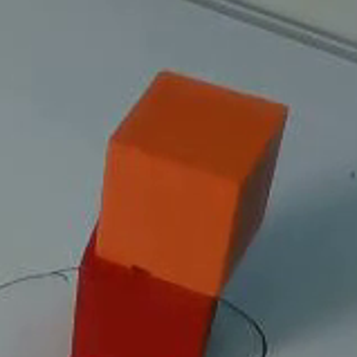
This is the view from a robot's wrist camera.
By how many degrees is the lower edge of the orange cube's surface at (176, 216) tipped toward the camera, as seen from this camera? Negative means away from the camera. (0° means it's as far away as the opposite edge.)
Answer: -35
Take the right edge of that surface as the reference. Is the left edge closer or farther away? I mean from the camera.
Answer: Farther away
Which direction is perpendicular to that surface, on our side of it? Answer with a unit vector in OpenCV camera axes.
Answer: (-0.26, 0.53, -0.81)
